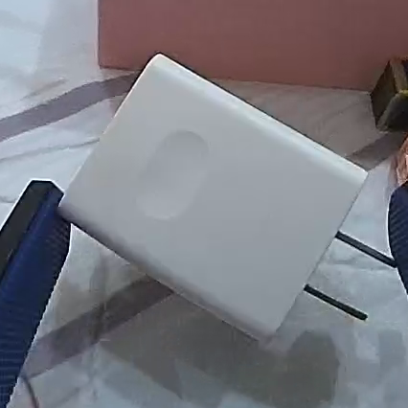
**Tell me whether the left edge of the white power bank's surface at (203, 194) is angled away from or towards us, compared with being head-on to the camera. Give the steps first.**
Normal (right, down, forward): x=-0.16, y=0.00, z=-0.99
Result: Away from us

